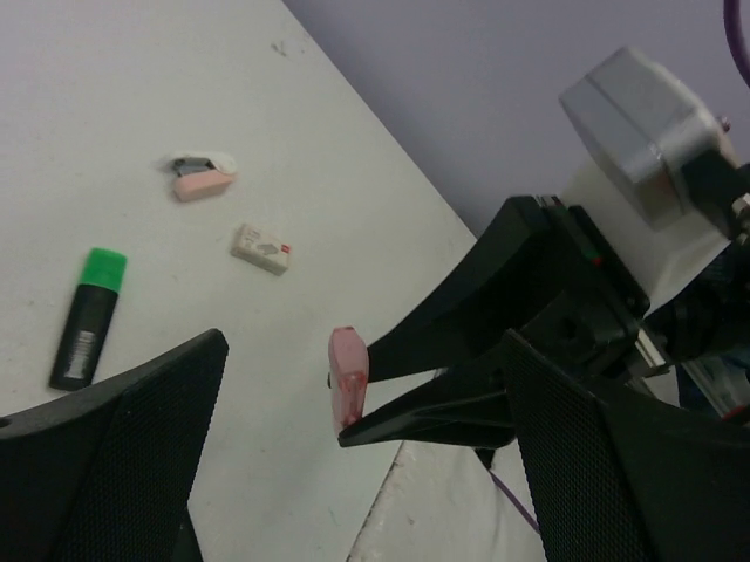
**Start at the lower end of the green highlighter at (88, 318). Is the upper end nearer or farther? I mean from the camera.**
Farther.

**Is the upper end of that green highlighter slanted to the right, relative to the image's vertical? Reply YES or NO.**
YES

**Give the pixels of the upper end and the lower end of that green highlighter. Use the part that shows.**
(108, 250) and (67, 389)

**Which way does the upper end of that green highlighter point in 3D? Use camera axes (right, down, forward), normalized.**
[-0.03, -0.87, 0.48]

